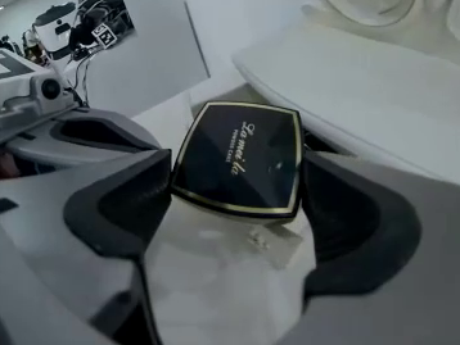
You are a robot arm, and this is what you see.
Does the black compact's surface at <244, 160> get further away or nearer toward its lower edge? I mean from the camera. Nearer.
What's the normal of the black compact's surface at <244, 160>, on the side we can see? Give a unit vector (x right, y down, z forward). (-0.09, -0.32, -0.94)
